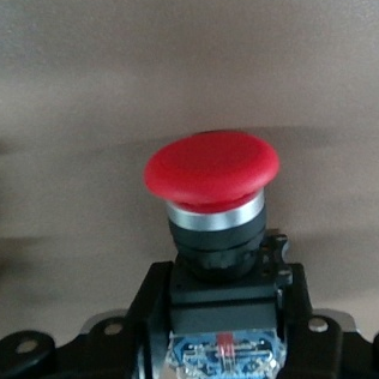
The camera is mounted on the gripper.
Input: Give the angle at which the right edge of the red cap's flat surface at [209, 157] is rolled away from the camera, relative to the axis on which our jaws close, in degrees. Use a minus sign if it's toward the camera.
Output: -2
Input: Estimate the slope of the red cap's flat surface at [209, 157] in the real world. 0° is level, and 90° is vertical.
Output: 77 degrees
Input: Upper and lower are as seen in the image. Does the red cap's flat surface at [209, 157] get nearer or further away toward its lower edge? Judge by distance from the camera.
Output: nearer
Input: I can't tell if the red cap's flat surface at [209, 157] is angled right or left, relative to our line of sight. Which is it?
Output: left
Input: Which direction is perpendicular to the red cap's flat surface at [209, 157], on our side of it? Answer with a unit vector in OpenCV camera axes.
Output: (-0.11, -0.79, -0.60)
